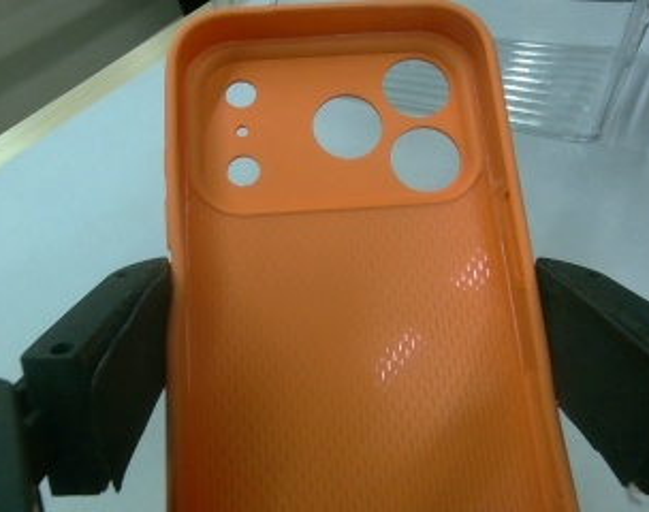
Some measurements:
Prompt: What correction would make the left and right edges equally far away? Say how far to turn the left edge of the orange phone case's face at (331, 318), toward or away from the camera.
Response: turn it 3° away from the camera

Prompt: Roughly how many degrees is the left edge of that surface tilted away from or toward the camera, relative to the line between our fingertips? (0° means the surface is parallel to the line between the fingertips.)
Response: 0°

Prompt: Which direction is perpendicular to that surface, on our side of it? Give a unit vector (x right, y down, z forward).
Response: [0.04, -0.24, -0.97]

